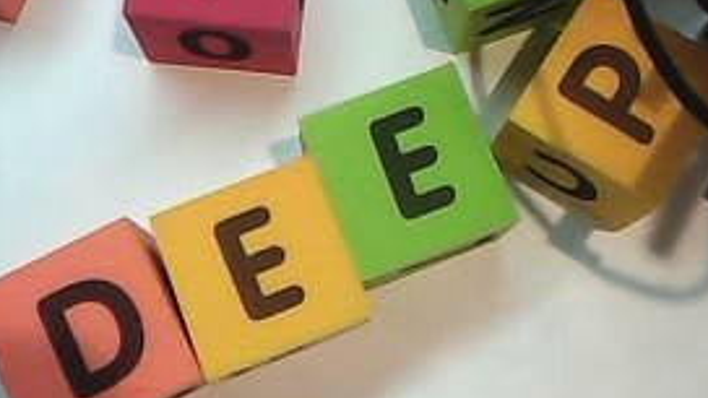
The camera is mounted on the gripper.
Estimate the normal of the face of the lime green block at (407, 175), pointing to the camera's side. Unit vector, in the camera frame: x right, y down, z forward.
(0.04, -0.14, -0.99)
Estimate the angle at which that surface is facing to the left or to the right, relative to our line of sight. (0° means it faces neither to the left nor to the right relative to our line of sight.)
right by 5 deg
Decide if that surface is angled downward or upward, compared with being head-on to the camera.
up
